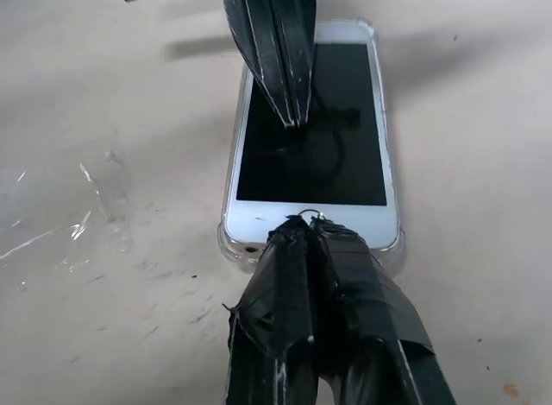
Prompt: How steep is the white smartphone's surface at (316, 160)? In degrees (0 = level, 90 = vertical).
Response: 1 deg

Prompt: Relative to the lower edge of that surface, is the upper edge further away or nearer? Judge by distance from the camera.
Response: further away

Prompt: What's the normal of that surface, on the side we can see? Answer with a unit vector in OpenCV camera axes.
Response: [-0.04, -0.47, -0.88]

